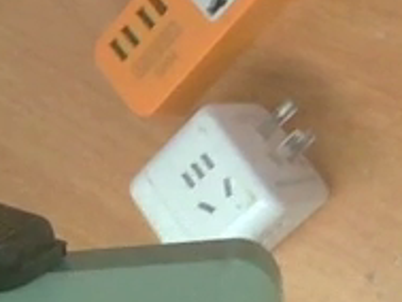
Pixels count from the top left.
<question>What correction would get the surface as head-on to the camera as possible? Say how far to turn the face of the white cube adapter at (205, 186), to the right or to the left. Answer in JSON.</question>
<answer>{"turn": "right", "degrees": 31}</answer>
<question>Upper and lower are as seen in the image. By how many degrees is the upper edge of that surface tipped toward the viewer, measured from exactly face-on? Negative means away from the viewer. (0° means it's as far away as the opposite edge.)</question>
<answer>6</answer>
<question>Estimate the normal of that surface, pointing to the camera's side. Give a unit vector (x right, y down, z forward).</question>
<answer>x=-0.52, y=0.05, z=-0.85</answer>
